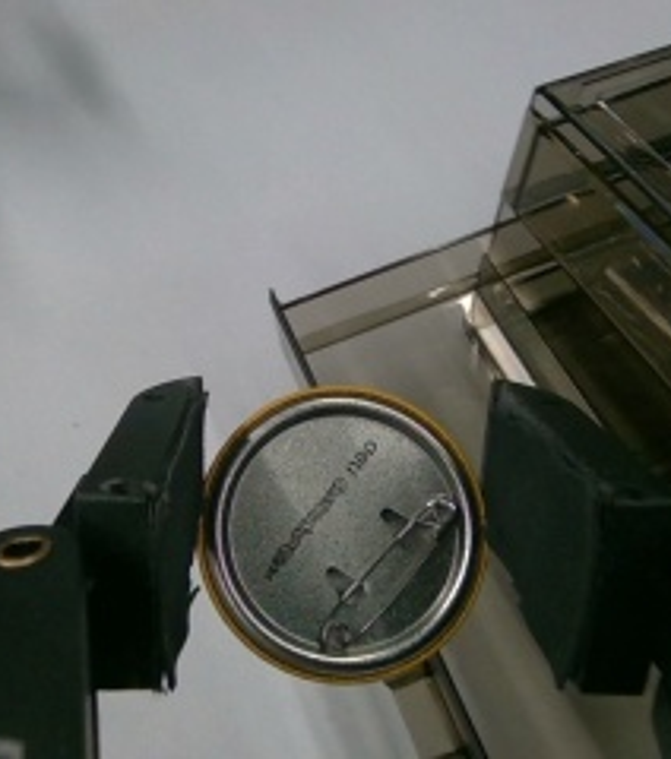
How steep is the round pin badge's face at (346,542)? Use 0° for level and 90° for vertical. 15 deg.
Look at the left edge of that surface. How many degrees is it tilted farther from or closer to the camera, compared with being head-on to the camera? Closer to the camera by 4 deg.
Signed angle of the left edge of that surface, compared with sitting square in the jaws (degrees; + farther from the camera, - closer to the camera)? 2
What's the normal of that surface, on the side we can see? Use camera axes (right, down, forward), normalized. (0.05, -0.29, -0.95)
